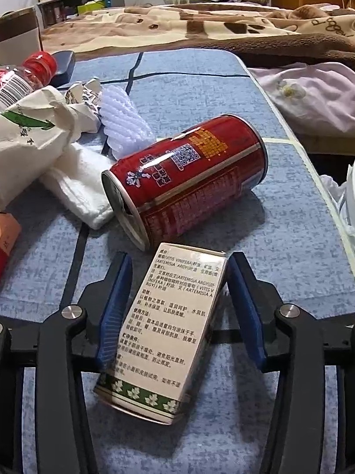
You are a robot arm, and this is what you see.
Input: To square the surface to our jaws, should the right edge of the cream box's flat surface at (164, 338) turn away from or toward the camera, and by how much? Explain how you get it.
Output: Normal (right, down, forward): (-0.08, -0.58, -0.81)
Line between the fingertips: (1.00, 0.00, 0.01)
Result: Turn it 5° away from the camera.
